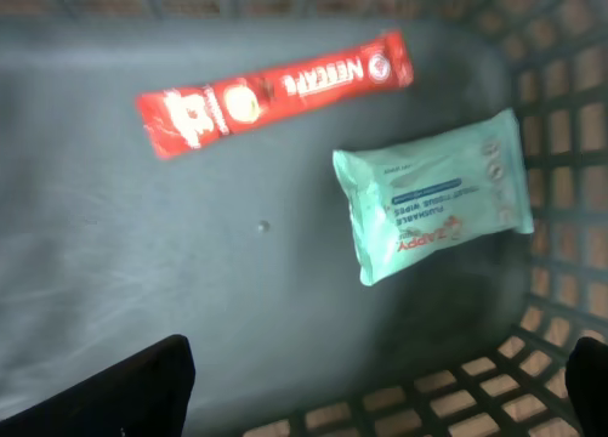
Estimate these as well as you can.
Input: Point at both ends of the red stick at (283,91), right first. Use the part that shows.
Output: (410,54) and (146,132)
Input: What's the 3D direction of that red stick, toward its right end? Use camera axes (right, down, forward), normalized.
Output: [0.93, -0.36, 0.08]
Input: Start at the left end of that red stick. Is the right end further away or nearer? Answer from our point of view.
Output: Further away.
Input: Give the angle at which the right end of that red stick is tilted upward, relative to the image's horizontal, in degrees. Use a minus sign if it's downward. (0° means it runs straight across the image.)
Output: 16
